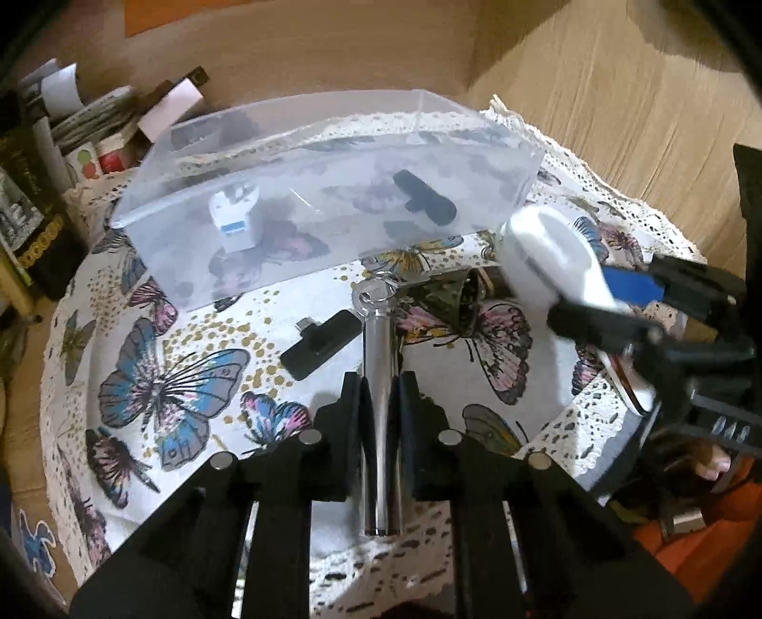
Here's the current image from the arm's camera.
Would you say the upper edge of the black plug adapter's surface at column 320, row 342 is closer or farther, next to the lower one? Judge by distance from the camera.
farther
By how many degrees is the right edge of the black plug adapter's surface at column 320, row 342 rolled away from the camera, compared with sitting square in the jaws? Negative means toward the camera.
6
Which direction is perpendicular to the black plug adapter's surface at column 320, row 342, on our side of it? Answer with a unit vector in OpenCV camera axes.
(0.12, -0.56, -0.82)
